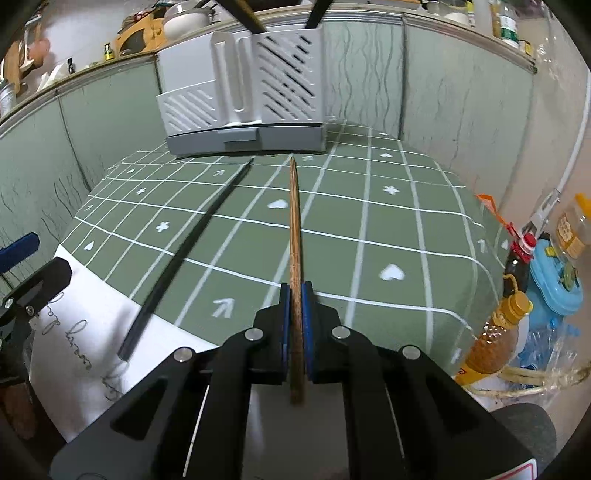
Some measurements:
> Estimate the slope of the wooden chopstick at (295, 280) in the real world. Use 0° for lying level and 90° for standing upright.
1 deg
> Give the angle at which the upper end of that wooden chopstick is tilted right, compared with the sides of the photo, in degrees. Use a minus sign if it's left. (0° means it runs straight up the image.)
-1
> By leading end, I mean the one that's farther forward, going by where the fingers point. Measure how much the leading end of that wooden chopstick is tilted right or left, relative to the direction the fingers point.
0 deg
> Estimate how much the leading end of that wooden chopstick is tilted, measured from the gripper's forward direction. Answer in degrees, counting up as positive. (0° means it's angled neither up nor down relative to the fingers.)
28
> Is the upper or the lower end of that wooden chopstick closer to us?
The lower end
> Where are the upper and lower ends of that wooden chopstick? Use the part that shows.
(293, 155) and (297, 404)
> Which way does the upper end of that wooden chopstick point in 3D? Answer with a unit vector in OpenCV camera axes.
[-0.01, -0.69, 0.72]
